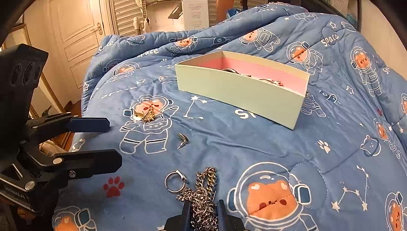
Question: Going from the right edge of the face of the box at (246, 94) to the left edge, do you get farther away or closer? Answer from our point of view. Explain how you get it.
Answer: Normal (right, down, forward): x=-0.59, y=0.47, z=-0.66
Result: farther away

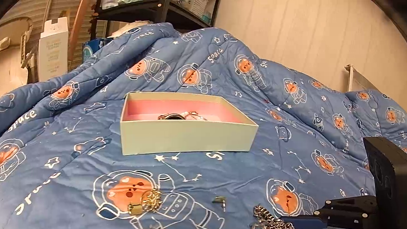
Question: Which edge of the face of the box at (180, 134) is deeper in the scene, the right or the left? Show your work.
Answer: Normal (right, down, forward): x=0.32, y=0.37, z=-0.87
Result: the right edge

